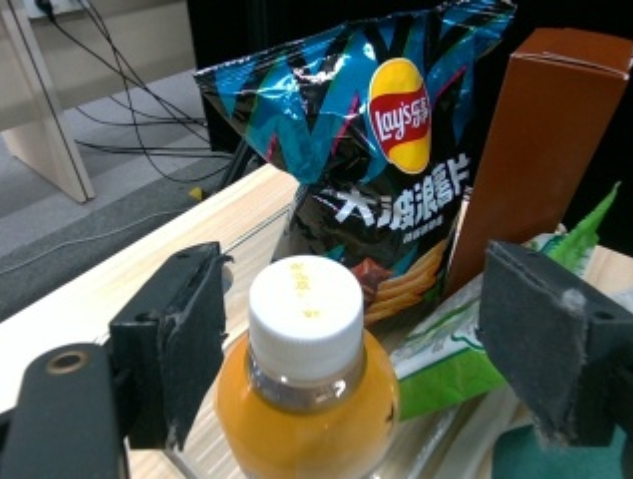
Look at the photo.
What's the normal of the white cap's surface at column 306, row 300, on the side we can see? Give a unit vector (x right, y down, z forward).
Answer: (0.00, -0.73, -0.68)
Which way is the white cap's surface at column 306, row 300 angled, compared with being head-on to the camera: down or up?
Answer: up
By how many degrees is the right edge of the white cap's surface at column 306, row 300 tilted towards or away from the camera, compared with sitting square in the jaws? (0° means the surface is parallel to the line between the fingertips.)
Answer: 0 deg
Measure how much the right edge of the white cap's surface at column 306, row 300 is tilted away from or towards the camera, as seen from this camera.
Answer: 1 deg towards the camera
